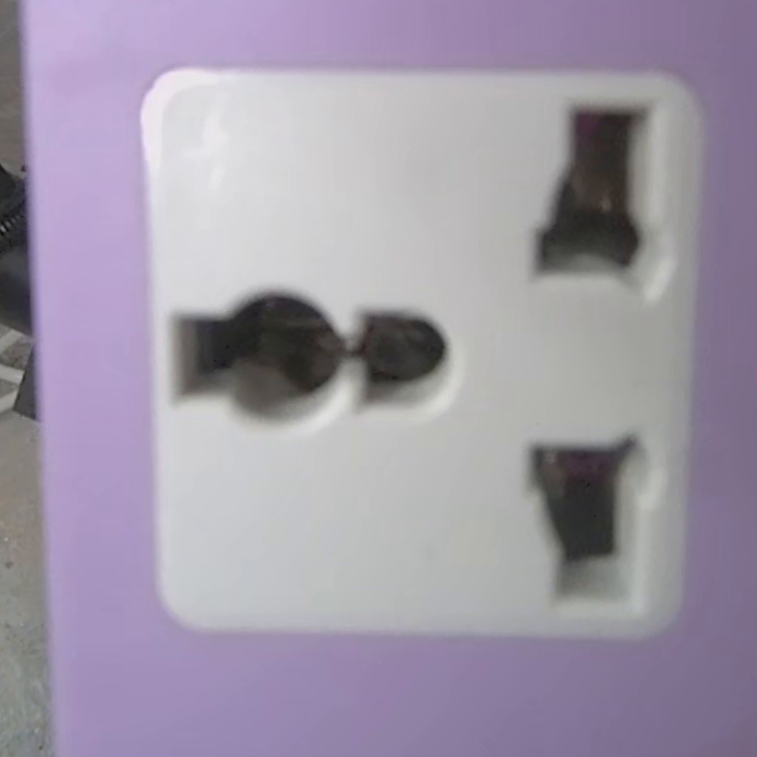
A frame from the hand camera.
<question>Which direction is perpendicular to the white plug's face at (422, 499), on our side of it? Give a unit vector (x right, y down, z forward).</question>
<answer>(-0.06, 0.33, -0.94)</answer>
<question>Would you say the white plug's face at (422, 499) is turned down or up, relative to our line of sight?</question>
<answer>down</answer>
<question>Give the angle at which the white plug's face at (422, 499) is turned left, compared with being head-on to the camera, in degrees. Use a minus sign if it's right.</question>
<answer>1</answer>
